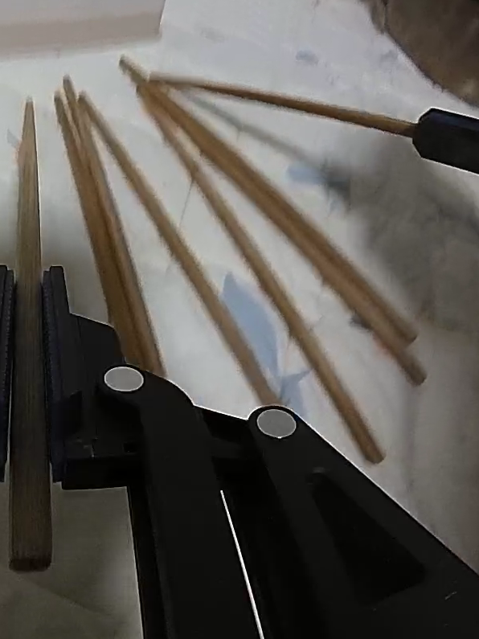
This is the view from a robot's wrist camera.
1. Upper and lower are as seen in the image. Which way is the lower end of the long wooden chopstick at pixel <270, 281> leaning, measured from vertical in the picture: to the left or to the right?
Right.
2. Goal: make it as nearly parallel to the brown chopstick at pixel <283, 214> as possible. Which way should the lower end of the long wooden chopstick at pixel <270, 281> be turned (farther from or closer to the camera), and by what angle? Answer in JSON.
{"turn": "farther", "degrees": 10}
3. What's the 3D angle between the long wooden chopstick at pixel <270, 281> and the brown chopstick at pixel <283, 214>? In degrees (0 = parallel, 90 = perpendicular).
13°.
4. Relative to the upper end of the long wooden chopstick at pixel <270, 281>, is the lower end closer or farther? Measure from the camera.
Closer.
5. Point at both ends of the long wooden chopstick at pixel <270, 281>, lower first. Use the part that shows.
<375, 465> and <146, 104>
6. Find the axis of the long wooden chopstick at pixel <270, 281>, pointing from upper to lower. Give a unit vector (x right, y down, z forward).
(0.51, 0.83, -0.22)
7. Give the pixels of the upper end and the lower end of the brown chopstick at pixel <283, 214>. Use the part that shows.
<120, 62> and <428, 376>
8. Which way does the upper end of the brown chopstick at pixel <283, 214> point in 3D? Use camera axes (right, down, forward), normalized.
(-0.66, -0.75, 0.07)
